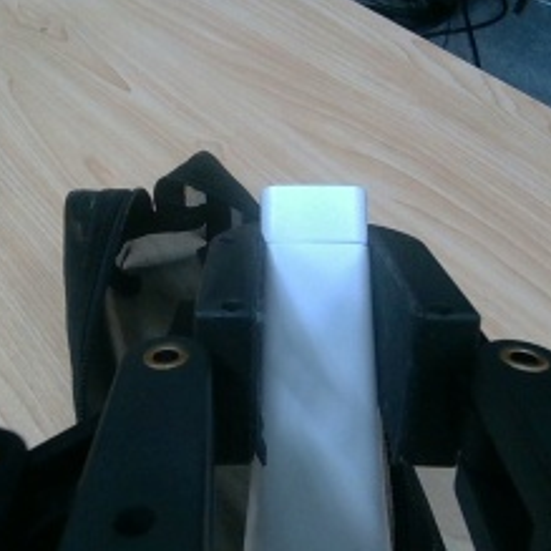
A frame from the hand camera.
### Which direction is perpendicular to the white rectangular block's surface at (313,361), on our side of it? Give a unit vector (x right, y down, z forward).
(0.03, -0.33, -0.94)

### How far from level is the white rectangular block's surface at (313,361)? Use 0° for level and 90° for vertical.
15°

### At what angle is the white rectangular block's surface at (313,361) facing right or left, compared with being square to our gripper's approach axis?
1° left

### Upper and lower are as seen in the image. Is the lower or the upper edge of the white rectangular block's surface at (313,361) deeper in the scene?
upper

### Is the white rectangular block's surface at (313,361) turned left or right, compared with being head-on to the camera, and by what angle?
5° right

